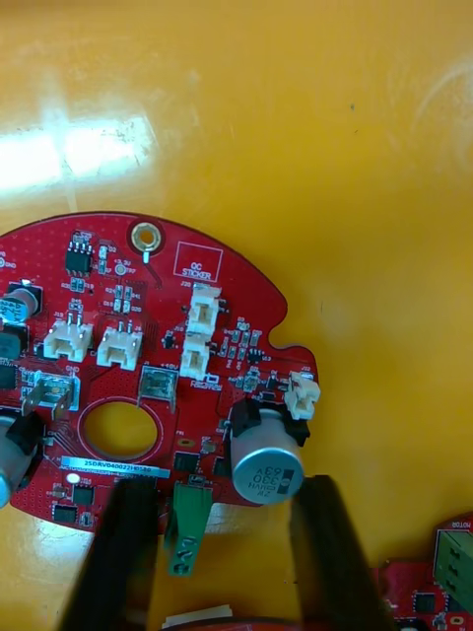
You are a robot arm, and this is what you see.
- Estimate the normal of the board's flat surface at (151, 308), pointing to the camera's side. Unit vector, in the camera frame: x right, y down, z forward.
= x=0.09, y=0.32, z=-0.94
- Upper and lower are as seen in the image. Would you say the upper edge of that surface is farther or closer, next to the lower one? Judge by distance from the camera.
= Closer.
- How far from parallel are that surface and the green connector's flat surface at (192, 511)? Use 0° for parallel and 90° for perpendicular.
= 59 degrees.
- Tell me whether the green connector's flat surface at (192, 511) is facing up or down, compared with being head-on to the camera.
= Up.
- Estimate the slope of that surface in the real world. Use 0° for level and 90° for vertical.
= 54 degrees.
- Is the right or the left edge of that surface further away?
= Right.
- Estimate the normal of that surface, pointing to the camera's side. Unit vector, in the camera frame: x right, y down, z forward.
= x=0.26, y=-0.63, z=-0.73
